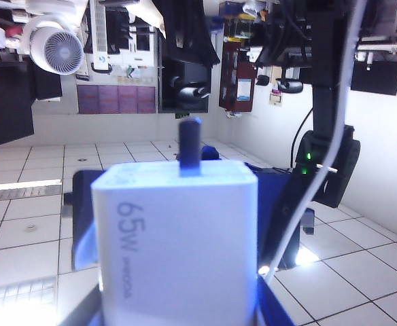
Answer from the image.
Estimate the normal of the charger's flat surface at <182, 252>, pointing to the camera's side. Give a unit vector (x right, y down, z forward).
x=0.07, y=0.15, z=-0.99
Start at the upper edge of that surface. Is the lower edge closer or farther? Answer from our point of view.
farther
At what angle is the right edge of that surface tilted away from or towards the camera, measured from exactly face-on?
away by 1 degree
